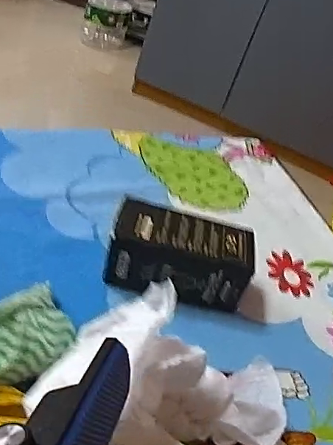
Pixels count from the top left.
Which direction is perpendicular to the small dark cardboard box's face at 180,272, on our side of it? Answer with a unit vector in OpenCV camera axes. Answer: [-0.11, 0.57, -0.82]
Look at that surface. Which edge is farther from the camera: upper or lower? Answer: the lower edge
